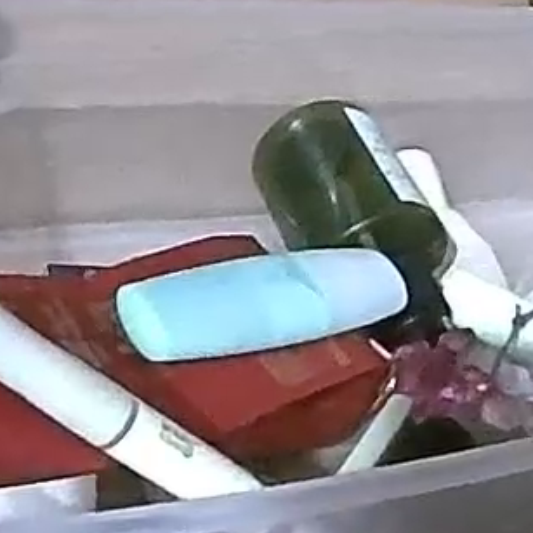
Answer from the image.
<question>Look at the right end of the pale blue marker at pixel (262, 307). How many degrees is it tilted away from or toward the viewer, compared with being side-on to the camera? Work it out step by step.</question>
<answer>Ends: right (406, 282); left (118, 330)
Axis, left to right (right, down, forward): (0.83, -0.12, 0.55)
Result: 33 deg away.</answer>
